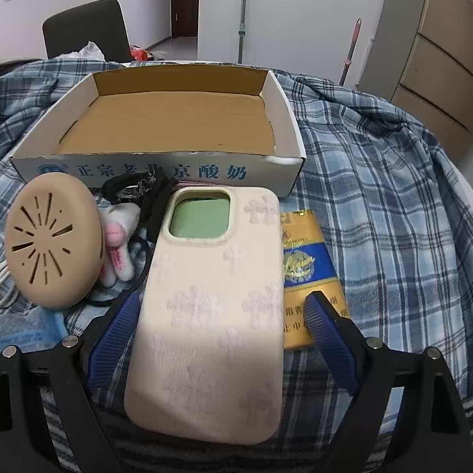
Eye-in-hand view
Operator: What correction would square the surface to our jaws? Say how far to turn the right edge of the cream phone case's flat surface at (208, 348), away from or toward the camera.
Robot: turn it 5 degrees away from the camera
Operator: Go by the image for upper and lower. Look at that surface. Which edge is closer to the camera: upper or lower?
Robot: lower
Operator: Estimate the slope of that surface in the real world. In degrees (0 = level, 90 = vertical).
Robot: 11 degrees
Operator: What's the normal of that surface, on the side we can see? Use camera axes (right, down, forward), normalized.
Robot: x=-0.02, y=-0.61, z=-0.79
